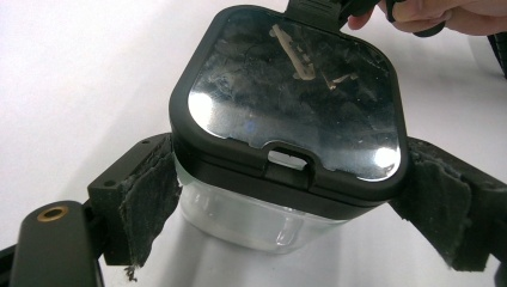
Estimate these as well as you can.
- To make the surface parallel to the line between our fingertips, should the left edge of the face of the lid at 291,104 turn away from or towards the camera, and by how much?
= turn it 9° away from the camera
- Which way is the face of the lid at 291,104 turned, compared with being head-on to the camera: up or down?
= up
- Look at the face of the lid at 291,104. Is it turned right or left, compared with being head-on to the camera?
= right
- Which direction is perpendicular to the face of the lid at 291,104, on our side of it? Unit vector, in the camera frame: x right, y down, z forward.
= x=0.16, y=-0.51, z=-0.85
